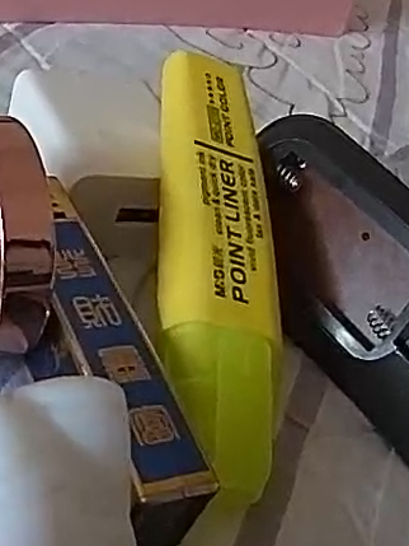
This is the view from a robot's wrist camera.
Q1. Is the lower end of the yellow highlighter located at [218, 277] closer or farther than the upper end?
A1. Closer

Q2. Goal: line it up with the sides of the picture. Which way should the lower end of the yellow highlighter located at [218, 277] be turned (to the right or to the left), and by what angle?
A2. Turn it to the left by 4°

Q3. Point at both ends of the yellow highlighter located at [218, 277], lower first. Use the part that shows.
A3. [223, 505] and [191, 50]

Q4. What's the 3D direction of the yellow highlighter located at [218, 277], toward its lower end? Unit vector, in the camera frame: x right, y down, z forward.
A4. [0.05, 0.84, -0.55]

